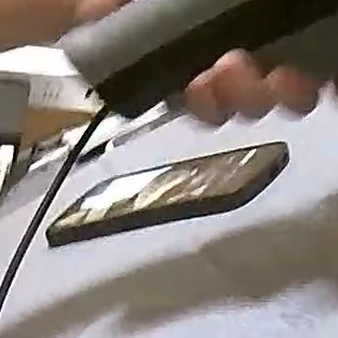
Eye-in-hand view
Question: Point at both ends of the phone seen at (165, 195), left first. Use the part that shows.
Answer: (44, 230) and (290, 167)

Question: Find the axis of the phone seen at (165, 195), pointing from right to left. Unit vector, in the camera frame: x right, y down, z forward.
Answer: x=-0.84, y=0.16, z=0.52

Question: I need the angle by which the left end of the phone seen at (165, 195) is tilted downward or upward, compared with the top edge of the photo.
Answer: 14 degrees downward

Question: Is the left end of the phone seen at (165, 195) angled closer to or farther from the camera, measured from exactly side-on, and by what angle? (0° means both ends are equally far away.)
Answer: 33 degrees farther from the camera

